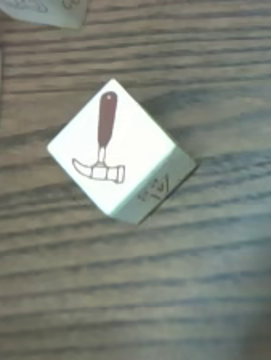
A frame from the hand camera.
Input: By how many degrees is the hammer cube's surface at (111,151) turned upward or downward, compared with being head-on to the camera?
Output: 13 deg up
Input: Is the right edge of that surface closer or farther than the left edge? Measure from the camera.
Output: Closer
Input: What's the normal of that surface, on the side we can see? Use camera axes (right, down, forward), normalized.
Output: (-0.33, -0.17, -0.93)
